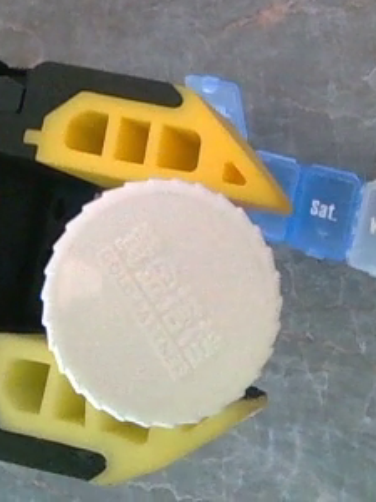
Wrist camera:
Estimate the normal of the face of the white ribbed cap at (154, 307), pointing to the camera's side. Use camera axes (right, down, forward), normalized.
[0.06, 0.04, -1.00]
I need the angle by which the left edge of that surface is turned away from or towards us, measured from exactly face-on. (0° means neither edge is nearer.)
1° towards us
